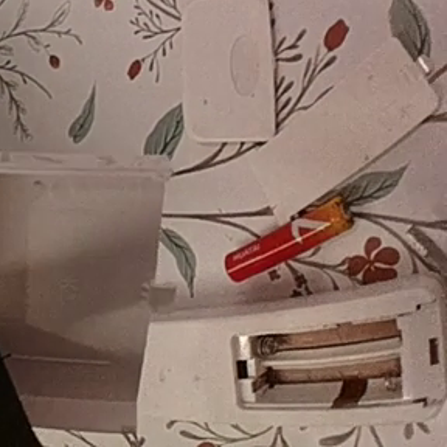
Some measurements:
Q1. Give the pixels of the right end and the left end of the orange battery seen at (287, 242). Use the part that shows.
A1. (347, 210) and (226, 272)

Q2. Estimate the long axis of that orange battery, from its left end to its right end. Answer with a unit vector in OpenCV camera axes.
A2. x=0.76, y=-0.39, z=-0.53

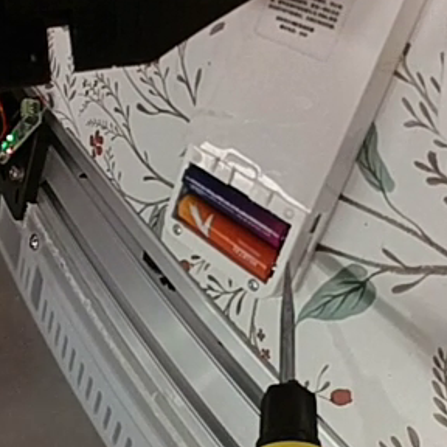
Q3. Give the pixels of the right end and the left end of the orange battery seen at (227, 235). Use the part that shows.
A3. (275, 269) and (179, 201)

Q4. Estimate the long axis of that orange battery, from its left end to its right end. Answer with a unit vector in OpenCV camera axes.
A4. x=0.68, y=0.47, z=-0.56

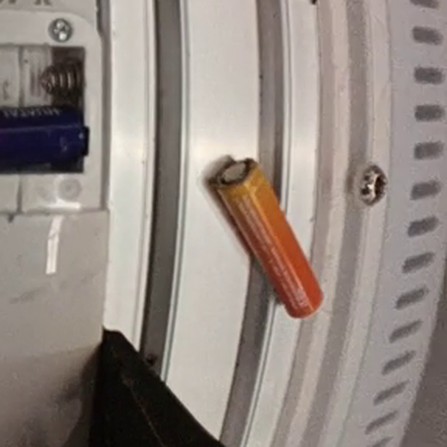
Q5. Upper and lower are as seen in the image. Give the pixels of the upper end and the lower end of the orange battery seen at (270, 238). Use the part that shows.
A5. (227, 163) and (310, 315)

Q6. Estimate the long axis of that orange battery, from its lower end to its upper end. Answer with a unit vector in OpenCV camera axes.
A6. x=-0.46, y=-0.71, z=-0.53

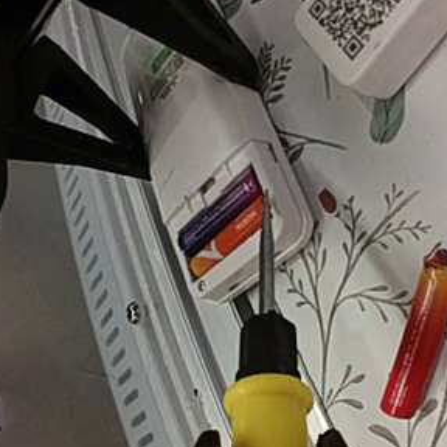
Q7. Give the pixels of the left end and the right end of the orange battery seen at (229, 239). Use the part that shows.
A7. (191, 273) and (268, 204)

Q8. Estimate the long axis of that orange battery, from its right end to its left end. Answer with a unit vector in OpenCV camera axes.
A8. x=-0.58, y=0.54, z=0.61

